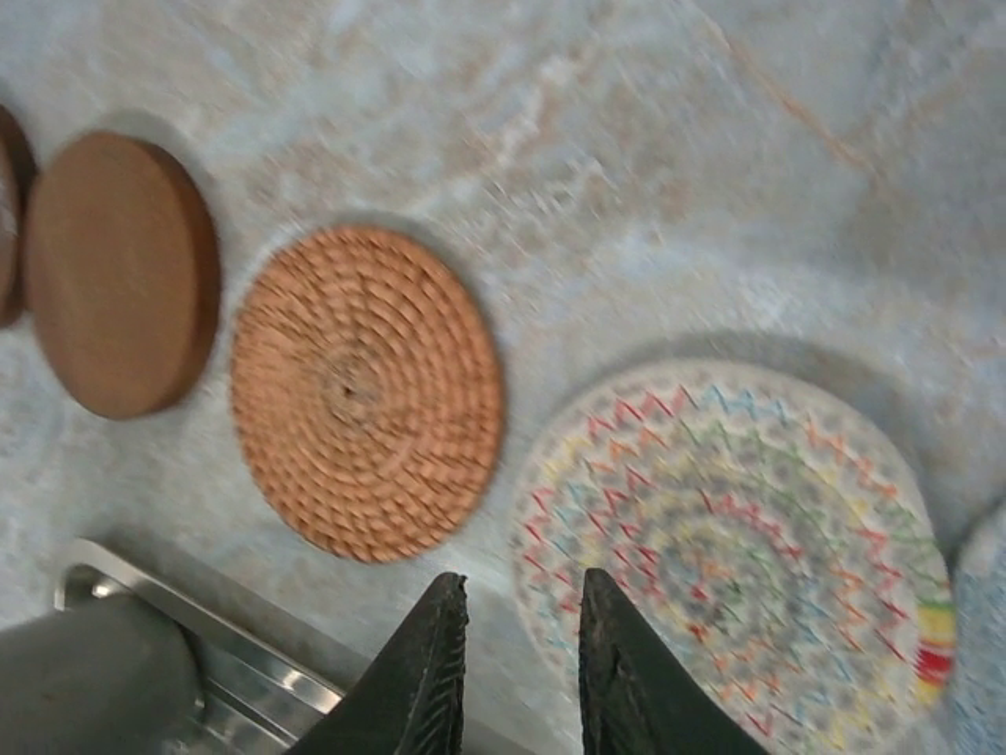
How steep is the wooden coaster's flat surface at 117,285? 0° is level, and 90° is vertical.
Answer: 0 degrees.
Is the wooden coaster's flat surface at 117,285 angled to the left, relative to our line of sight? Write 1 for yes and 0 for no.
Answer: 1
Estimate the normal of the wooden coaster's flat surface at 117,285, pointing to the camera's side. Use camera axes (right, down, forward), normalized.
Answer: x=-0.44, y=0.11, z=-0.89
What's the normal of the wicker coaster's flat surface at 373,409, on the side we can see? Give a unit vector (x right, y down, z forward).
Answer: x=-0.44, y=0.11, z=-0.89
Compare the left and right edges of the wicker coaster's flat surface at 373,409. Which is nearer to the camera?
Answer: Right.
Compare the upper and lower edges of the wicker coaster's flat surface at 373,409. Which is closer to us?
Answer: Upper.
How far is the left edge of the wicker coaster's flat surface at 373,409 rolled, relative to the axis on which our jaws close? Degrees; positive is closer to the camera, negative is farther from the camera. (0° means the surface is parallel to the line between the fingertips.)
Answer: -25
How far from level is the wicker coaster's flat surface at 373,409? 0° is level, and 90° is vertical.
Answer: 1 degree.
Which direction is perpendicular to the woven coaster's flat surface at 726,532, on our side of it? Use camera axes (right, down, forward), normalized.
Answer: x=-0.46, y=0.11, z=-0.88
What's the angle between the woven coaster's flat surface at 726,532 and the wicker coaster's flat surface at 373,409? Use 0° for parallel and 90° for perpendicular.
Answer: 2 degrees.
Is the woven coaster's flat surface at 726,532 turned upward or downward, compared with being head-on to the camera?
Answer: Down.
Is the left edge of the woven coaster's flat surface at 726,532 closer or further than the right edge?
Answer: Further.
